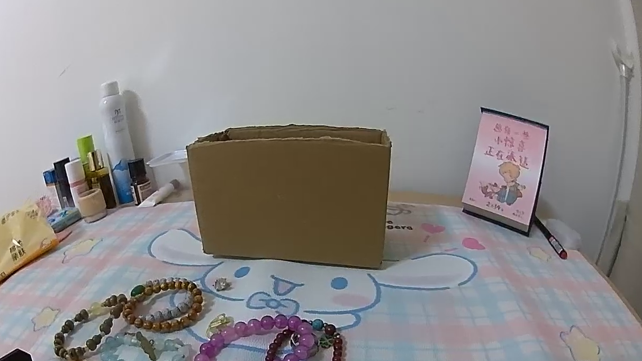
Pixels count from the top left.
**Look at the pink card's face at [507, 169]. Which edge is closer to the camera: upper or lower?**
the lower edge

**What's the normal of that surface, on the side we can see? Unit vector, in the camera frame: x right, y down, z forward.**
x=-0.58, y=-0.27, z=-0.77

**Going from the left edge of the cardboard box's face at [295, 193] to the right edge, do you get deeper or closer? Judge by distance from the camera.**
closer

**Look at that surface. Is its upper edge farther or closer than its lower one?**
closer

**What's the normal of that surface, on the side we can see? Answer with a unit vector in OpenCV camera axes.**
x=-0.13, y=0.28, z=-0.95

